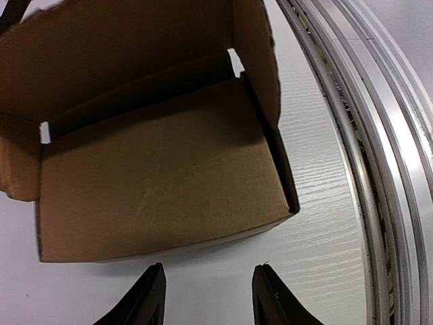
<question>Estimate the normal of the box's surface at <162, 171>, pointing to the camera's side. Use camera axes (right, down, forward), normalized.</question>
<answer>[-0.15, -0.36, -0.92]</answer>
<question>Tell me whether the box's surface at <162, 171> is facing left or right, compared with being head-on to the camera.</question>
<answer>left</answer>
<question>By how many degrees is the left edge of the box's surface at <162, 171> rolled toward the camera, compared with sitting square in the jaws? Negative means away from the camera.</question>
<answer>-10</answer>
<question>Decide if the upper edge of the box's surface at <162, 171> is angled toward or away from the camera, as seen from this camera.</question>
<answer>away from the camera</answer>
